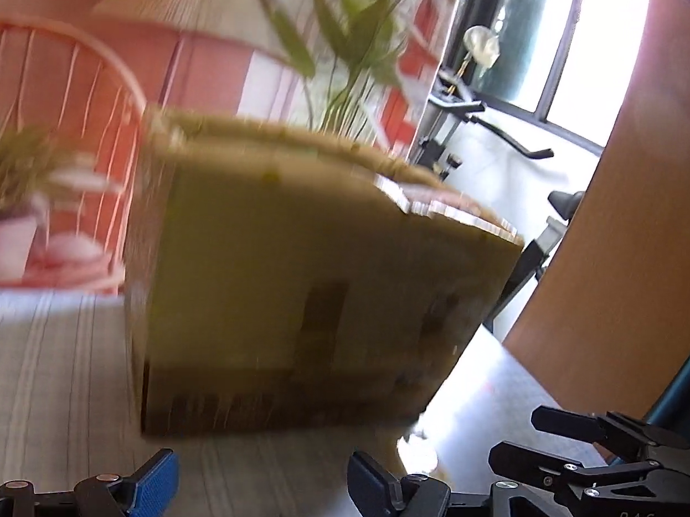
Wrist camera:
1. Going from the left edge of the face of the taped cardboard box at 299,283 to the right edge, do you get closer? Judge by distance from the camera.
no
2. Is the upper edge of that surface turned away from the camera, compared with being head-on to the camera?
no
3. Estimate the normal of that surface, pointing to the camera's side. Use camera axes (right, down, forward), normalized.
x=0.43, y=0.47, z=-0.77
